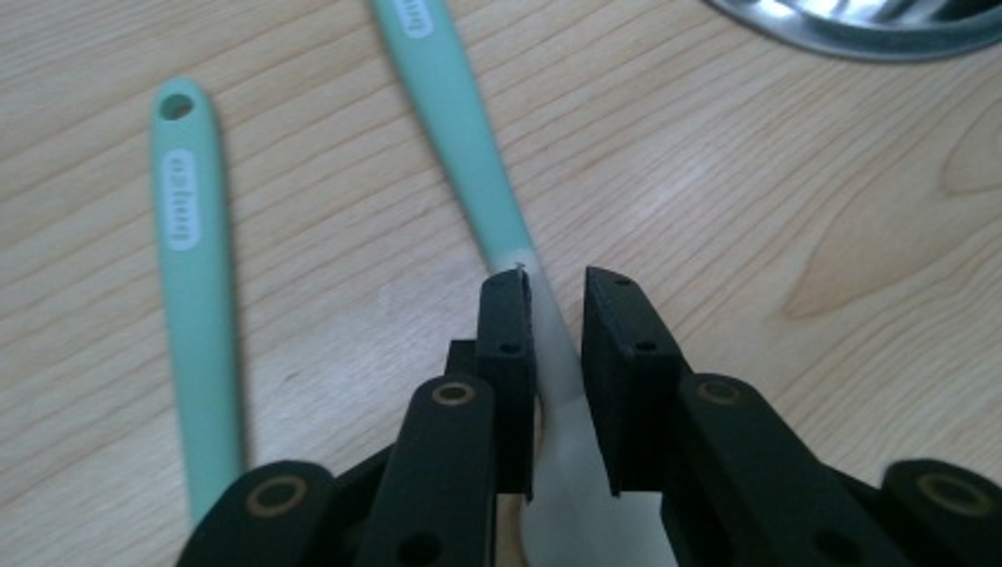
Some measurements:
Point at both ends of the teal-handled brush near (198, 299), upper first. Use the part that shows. (175, 78) and (221, 516)
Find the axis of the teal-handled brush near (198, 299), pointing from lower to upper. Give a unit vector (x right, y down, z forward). x=-0.23, y=-0.95, z=0.22
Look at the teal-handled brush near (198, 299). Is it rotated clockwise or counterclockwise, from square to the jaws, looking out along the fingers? CCW.
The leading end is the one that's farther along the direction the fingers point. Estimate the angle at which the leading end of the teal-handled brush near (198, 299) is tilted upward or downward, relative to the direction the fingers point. Up by 60 degrees.
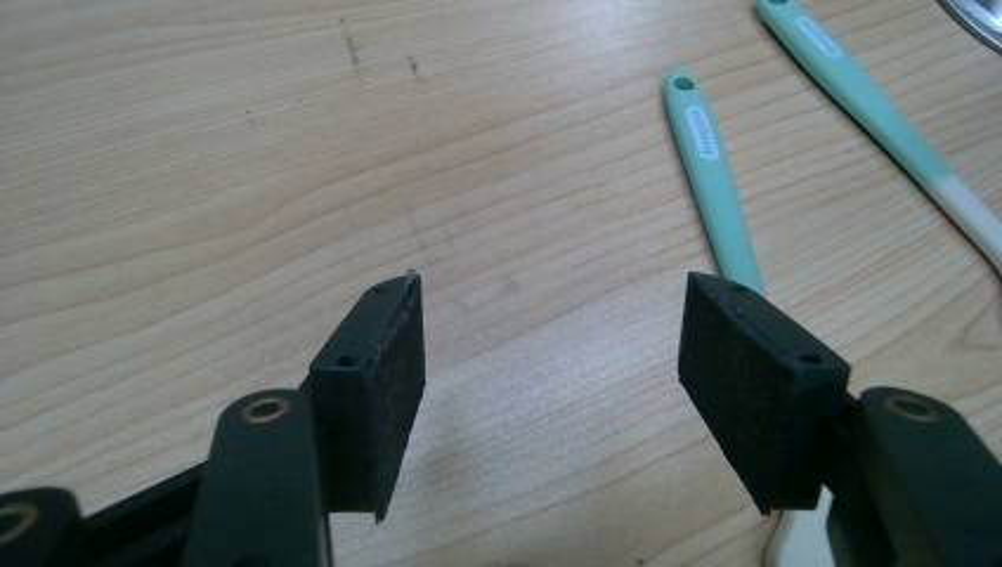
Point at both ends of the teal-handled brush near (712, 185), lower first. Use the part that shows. (748, 298) and (676, 71)
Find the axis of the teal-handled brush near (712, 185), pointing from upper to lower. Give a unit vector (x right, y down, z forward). x=0.09, y=0.90, z=-0.42
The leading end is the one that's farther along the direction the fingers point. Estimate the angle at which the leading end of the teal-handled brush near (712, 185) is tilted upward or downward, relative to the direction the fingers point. Up by 48 degrees.
